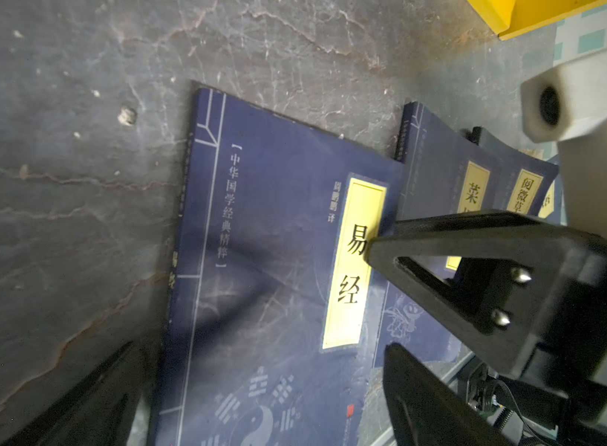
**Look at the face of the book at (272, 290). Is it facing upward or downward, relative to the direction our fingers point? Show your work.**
Normal (right, down, forward): (0.66, 0.11, -0.75)
Fingers: (-0.16, -0.47, 0.87)
Result: upward

